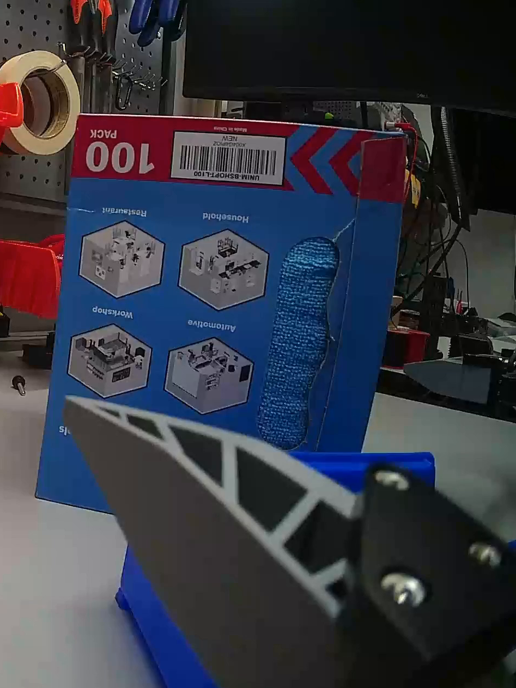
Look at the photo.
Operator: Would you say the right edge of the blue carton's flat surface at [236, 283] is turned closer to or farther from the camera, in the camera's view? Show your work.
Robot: Normal (right, down, forward): (0.22, 0.21, -0.95)
Result: Farther from the camera.
